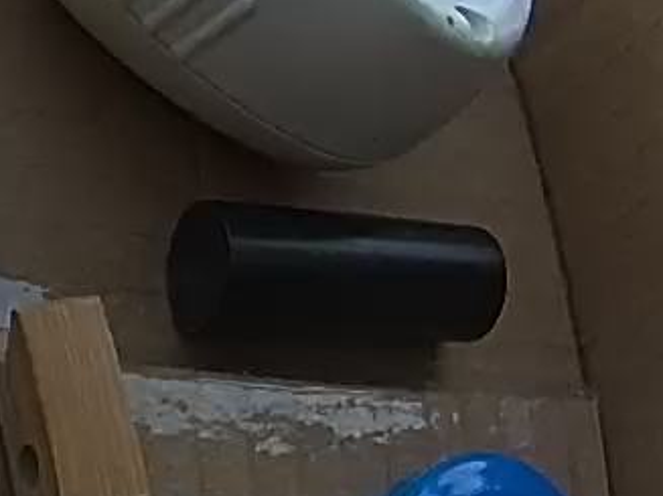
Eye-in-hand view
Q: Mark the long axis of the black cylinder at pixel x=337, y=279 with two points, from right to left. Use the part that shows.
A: x=505, y=290 and x=167, y=267
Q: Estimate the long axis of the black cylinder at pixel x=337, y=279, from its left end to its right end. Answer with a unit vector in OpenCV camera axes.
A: (0.81, 0.07, 0.58)
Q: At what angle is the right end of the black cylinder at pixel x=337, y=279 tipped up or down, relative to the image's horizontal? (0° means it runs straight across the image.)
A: down by 4°
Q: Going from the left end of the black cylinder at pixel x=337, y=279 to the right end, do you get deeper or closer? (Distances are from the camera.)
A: deeper
